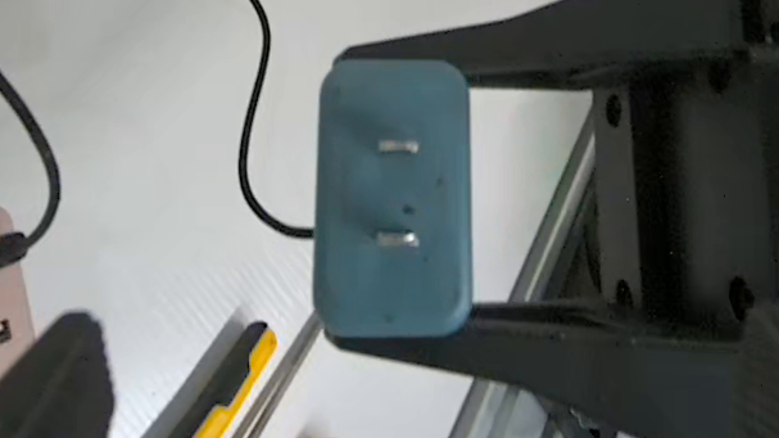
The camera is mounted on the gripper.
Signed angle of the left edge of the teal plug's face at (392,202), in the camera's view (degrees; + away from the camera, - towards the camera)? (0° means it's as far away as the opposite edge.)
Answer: -1
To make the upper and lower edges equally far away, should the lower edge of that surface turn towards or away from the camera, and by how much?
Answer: Turn it 10 degrees towards the camera.
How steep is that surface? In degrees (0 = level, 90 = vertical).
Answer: 45 degrees.
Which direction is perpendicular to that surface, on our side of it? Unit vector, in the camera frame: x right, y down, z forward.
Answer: (0.01, 0.19, -0.98)
